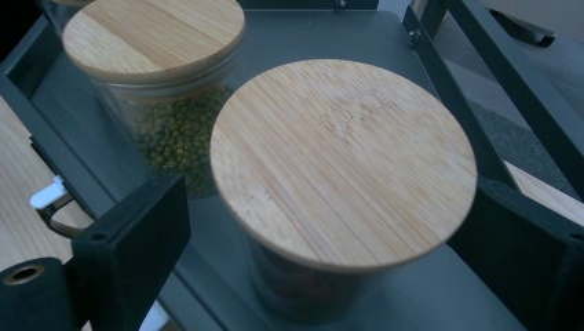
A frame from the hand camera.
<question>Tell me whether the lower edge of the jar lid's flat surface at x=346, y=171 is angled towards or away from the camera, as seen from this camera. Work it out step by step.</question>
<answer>Normal (right, down, forward): [0.04, -0.57, -0.82]
Result: towards the camera</answer>
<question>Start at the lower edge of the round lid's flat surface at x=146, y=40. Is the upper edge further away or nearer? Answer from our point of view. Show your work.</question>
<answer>Normal (right, down, forward): [0.02, -0.58, -0.81]
Result: further away</answer>
